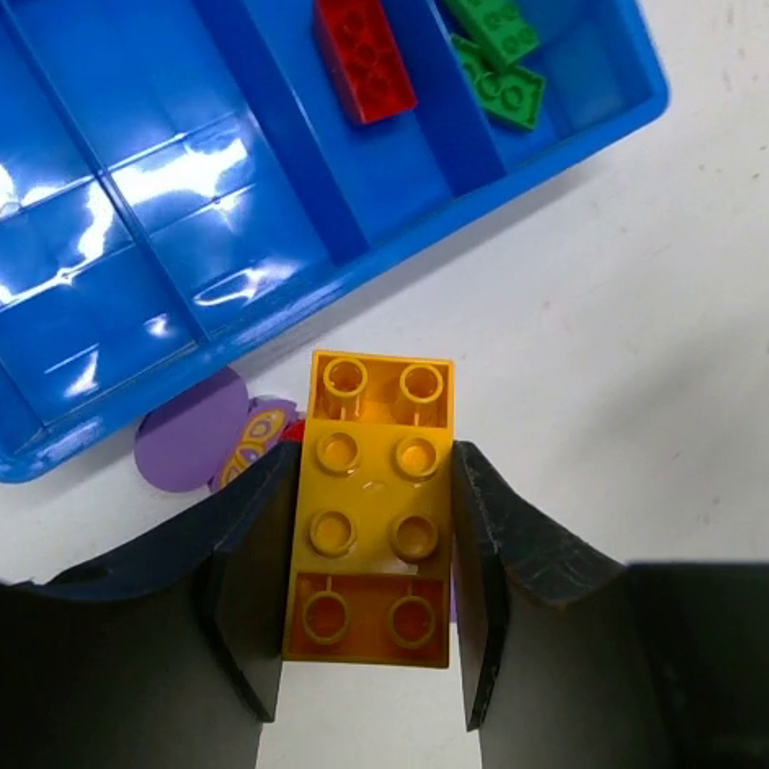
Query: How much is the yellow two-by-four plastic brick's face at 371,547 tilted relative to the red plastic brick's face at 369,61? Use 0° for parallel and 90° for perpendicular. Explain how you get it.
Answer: Normal (right, down, forward): x=0.05, y=-0.28, z=-0.96
Other normal: x=0.28, y=0.10, z=-0.96
Result: 25 degrees
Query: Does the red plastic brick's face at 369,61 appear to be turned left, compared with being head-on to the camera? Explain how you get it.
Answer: Normal (right, down, forward): x=0.28, y=0.10, z=-0.96
Result: nope
